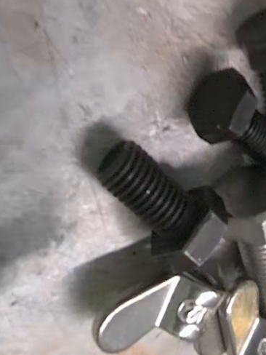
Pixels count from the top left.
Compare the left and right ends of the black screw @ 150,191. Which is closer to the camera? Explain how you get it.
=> Ends: left 108,153; right 190,229
Axis, right to left (right, down, forward): (-0.71, -0.62, -0.34)
Result: The left end
